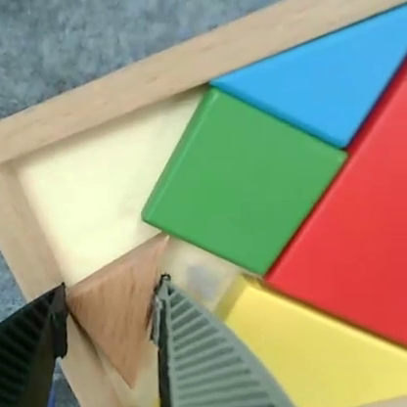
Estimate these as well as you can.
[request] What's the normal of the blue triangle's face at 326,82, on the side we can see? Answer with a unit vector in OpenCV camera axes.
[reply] x=0.19, y=0.31, z=-0.93
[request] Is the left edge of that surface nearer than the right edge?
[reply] Yes
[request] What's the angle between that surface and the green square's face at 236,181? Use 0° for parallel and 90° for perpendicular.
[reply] 1°
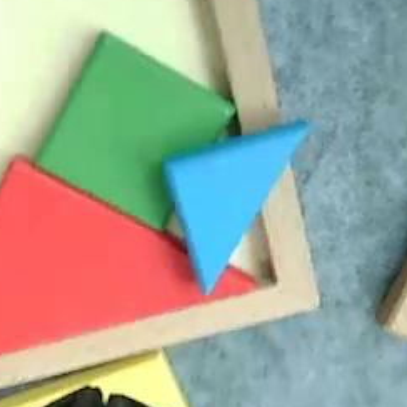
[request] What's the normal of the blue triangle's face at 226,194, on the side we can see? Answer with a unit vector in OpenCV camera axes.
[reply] x=0.22, y=0.29, z=-0.93
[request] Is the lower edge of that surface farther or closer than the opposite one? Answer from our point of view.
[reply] Farther
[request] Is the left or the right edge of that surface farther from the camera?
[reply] Right
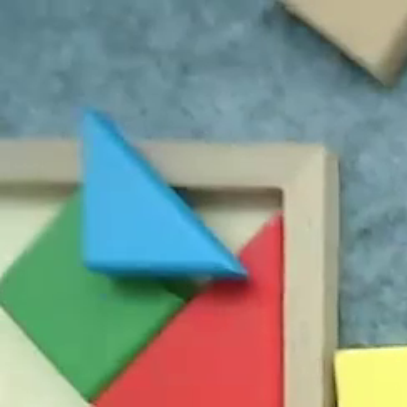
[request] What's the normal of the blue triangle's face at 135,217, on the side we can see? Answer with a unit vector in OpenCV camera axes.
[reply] x=-0.46, y=-0.25, z=-0.85
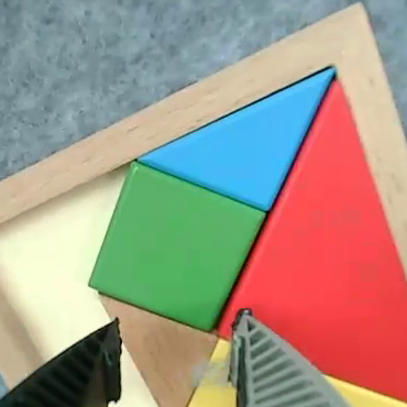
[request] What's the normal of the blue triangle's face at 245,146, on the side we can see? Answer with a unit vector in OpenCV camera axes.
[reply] x=0.00, y=0.15, z=-0.99
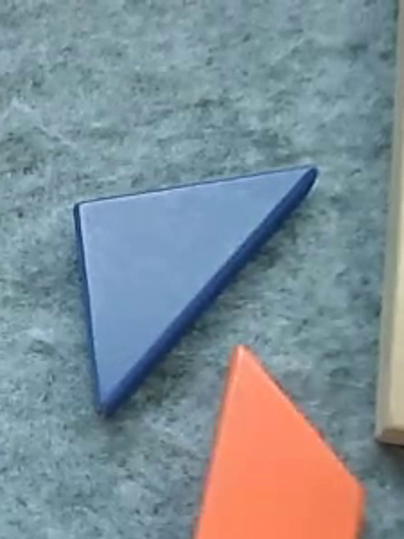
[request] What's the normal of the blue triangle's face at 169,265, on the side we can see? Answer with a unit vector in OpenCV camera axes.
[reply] x=0.10, y=-0.44, z=-0.89
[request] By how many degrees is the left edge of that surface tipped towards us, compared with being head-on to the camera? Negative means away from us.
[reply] 4
